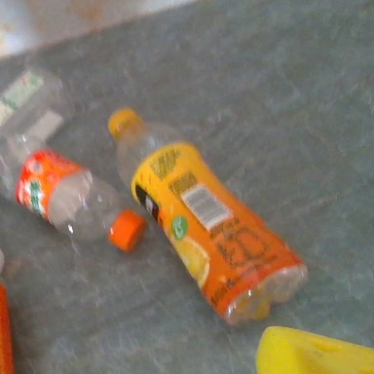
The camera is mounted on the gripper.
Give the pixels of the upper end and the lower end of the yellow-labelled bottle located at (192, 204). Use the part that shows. (117, 110) and (276, 310)
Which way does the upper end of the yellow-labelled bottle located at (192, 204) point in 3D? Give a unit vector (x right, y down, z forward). (-0.52, -0.66, 0.53)
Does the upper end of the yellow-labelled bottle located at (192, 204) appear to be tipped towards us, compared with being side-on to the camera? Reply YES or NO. NO
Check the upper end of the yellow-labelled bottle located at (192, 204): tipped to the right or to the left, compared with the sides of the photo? left
